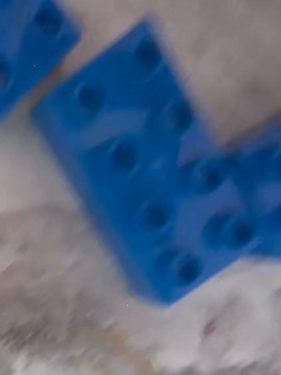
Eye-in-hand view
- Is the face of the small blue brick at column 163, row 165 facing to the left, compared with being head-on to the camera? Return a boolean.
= False
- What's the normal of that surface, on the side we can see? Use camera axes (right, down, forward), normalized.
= x=0.38, y=-0.02, z=-0.92
